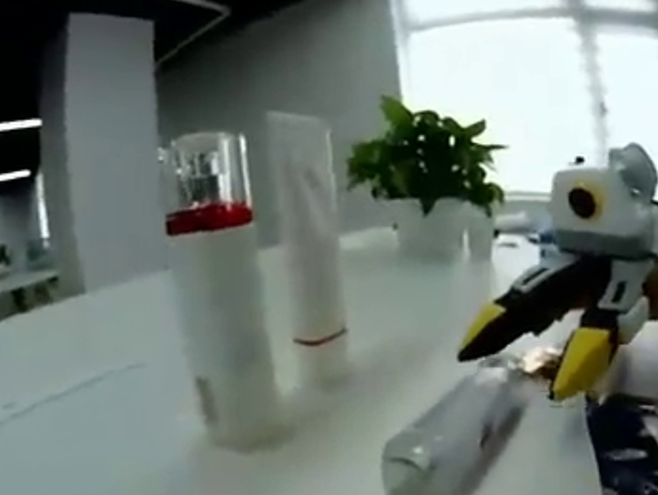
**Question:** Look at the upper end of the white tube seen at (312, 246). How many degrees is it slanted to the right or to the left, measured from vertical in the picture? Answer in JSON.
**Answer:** {"direction": "left", "degrees": 7}

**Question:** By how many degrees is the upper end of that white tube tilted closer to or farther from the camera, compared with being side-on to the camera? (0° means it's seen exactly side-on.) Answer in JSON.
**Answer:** {"direction": "closer", "degrees": 5}

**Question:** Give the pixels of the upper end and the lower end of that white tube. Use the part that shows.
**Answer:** (295, 109) and (328, 383)

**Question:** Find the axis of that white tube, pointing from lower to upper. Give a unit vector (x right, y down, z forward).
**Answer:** [-0.11, -0.99, -0.08]

